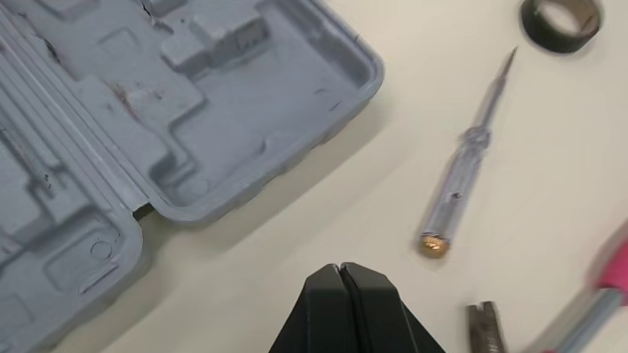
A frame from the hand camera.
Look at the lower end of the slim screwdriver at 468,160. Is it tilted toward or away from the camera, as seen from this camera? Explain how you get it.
Ends: lower 428,256; upper 513,47
Axis, upper to lower (right, down, forward): [-0.45, 0.73, -0.51]
Result: Toward.
